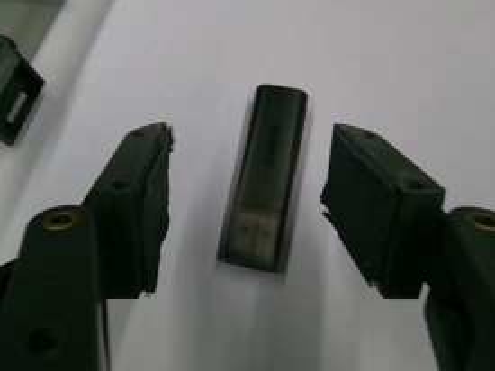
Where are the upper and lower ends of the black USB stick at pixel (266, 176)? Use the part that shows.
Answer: (284, 86) and (246, 267)
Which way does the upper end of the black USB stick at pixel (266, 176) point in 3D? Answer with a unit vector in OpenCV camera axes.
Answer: [0.21, -0.90, 0.37]
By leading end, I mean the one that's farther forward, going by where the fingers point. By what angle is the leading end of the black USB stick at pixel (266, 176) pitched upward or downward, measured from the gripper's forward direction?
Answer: 46° up
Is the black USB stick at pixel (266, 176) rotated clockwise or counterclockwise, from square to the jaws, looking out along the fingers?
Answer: CW
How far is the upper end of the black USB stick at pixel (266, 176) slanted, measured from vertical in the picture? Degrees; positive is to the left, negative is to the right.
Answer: -12
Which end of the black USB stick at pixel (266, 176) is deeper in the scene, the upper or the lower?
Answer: upper
